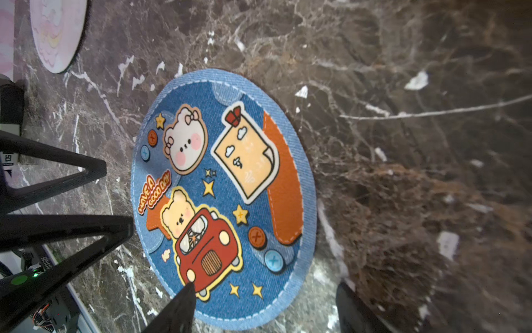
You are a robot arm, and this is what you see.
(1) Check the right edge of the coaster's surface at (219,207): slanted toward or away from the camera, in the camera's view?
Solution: Toward
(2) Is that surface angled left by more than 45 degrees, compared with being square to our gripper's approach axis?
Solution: Nope
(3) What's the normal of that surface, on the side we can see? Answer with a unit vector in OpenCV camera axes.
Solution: (-0.43, 0.06, -0.90)
